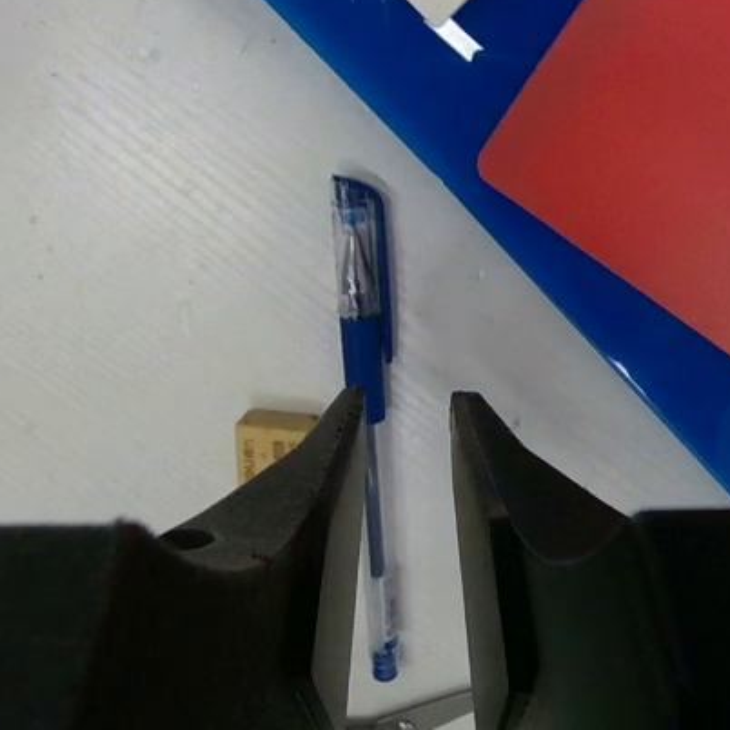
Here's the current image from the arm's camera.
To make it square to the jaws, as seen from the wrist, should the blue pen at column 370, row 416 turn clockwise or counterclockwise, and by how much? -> Turn it 2 degrees clockwise.
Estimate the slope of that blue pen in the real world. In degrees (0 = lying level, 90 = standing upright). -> 3 degrees.
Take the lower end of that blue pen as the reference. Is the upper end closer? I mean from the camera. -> Yes.
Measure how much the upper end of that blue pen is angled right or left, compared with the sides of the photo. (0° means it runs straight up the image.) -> 3 degrees left.
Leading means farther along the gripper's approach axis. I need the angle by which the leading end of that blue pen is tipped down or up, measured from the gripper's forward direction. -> 57 degrees up.
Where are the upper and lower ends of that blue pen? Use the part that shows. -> column 357, row 176 and column 385, row 680
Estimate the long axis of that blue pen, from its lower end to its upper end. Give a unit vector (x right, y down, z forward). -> [-0.06, -0.93, -0.35]
